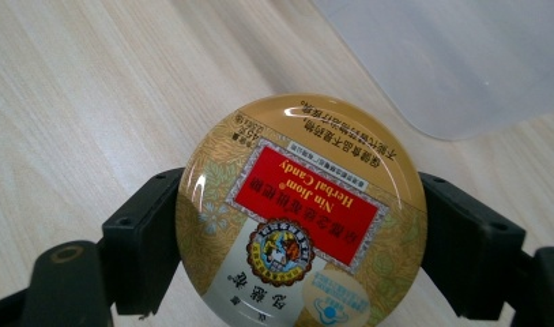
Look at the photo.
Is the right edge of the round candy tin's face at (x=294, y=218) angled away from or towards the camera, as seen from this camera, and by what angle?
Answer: 4° away.
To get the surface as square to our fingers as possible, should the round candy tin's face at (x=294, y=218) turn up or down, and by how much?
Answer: Turn it 21° down.
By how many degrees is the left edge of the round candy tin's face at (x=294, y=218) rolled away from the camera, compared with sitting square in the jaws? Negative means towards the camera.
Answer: 2
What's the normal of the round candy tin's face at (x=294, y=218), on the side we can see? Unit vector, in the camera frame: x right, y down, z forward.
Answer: x=0.02, y=-0.05, z=-1.00
